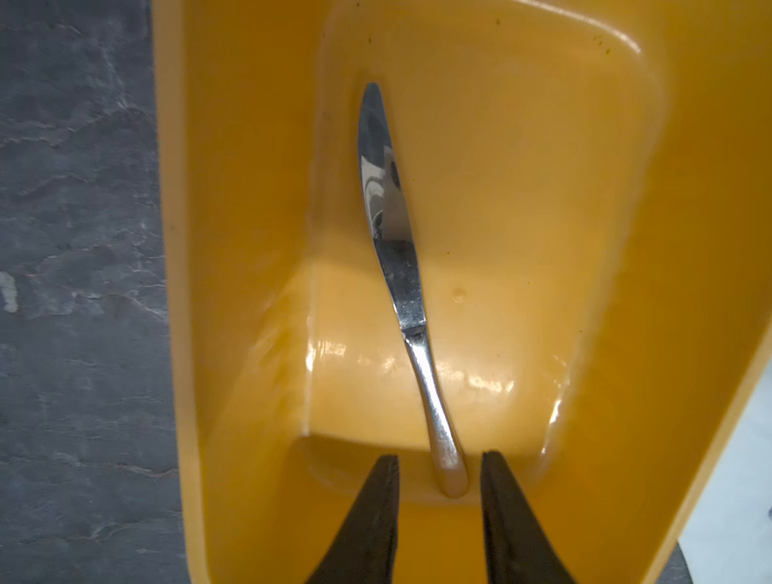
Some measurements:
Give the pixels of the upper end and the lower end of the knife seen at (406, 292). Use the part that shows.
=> (356, 85) and (456, 496)
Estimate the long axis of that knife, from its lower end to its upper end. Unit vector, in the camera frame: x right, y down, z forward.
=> [-0.26, -0.92, -0.30]
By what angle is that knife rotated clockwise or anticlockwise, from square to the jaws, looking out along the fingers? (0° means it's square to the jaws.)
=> Anticlockwise by 13 degrees
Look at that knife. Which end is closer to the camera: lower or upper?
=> The upper end
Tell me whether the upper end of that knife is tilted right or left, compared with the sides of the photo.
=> Left
